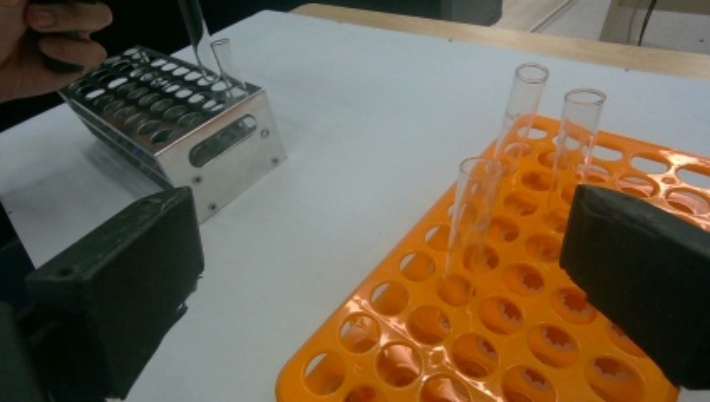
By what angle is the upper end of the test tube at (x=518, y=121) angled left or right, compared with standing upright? Right by 3°.
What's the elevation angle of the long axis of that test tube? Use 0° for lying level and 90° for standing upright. 77°.
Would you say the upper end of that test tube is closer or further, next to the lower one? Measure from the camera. Closer.
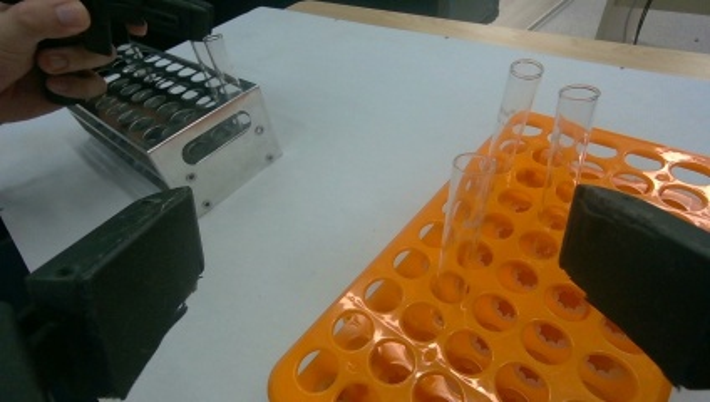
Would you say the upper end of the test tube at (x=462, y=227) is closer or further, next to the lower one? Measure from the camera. Closer.
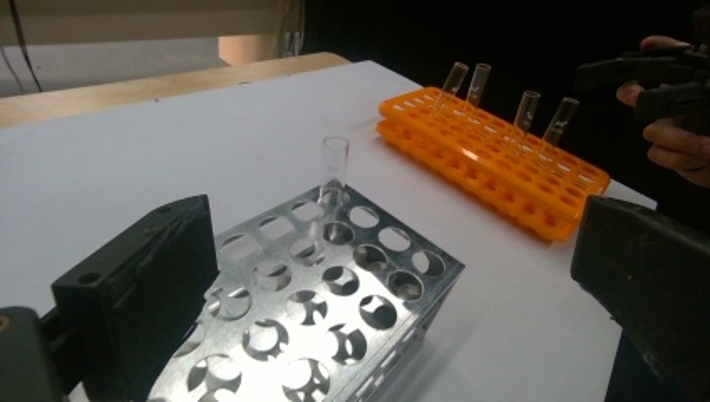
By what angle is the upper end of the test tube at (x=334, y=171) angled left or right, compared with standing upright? Left by 6°.
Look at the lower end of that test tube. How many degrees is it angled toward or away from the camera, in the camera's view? Away by 42°.
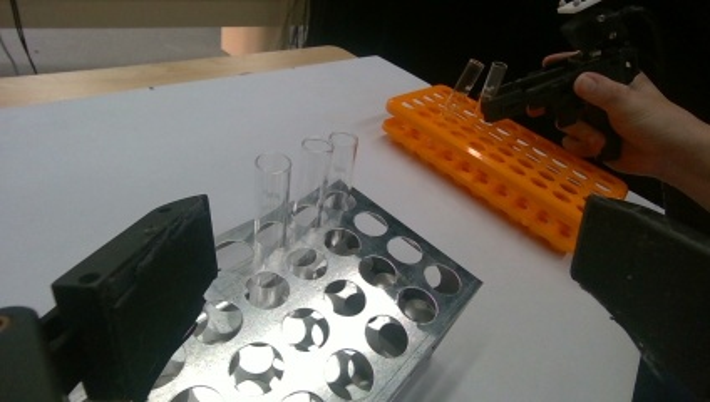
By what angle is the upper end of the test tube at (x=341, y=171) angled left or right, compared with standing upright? Left by 4°.
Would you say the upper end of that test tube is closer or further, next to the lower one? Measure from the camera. Closer.
